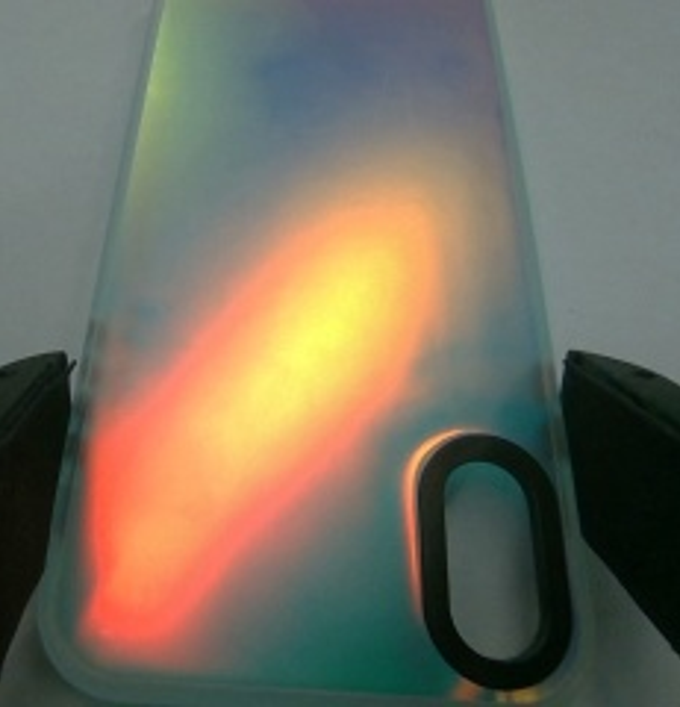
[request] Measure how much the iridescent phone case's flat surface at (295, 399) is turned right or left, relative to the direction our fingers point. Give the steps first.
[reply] Normal (right, down, forward): (0.15, -0.39, -0.91)
Fingers: (-0.14, -0.30, 0.94)
Result: 1° right
